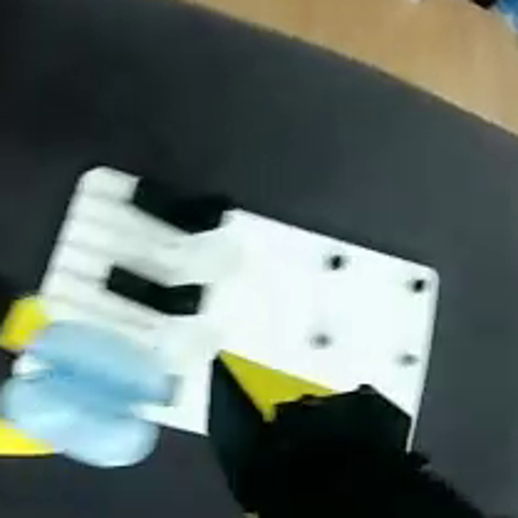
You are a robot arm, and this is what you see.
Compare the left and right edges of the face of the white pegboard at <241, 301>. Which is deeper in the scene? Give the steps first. Normal (right, down, forward): x=0.32, y=-0.25, z=-0.91
Result: right
